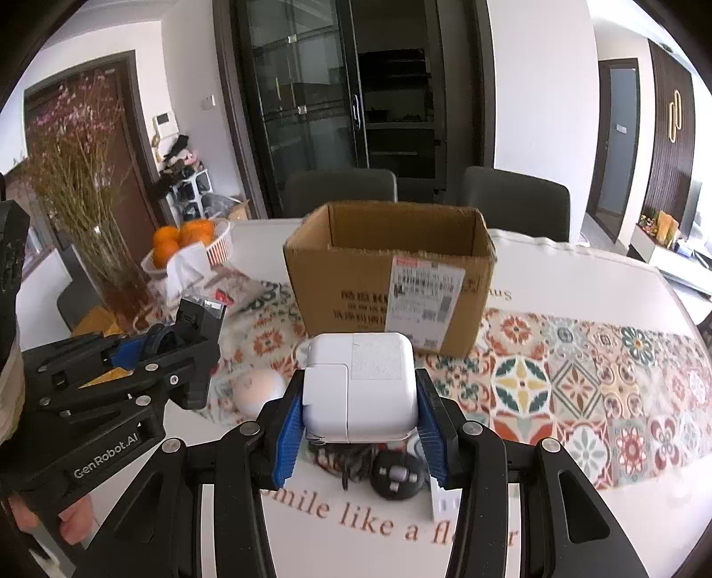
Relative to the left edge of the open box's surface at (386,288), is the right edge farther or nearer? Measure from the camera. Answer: Nearer.
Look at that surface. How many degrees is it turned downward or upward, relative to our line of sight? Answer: 39 degrees downward.
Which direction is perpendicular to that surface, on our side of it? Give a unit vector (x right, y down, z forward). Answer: [-0.29, 0.61, -0.73]
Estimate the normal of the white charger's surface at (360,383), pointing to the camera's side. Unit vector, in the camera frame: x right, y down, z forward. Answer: [-0.04, -0.63, -0.77]
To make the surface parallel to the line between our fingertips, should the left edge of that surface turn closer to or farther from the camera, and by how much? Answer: Turn it 2 degrees closer to the camera.
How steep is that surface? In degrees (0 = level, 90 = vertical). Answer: 13 degrees.
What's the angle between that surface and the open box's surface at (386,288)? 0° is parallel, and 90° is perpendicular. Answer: 79 degrees.
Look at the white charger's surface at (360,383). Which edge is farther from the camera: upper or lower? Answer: The upper edge.
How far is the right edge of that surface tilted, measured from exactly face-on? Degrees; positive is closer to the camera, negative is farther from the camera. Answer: 2
